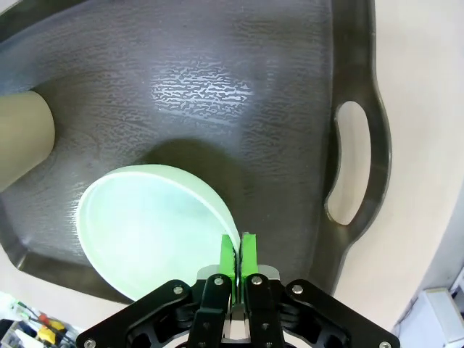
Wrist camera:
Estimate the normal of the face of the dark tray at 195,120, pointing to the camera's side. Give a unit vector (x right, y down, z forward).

x=-0.11, y=0.42, z=-0.90

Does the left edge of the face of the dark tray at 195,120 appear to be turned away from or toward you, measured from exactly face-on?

away

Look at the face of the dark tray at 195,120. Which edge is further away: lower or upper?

lower

